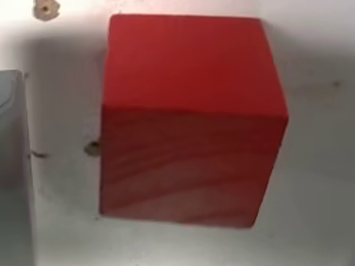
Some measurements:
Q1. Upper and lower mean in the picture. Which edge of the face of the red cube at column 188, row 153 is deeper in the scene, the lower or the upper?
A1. lower

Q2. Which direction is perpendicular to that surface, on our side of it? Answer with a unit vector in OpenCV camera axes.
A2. x=0.03, y=0.63, z=-0.77

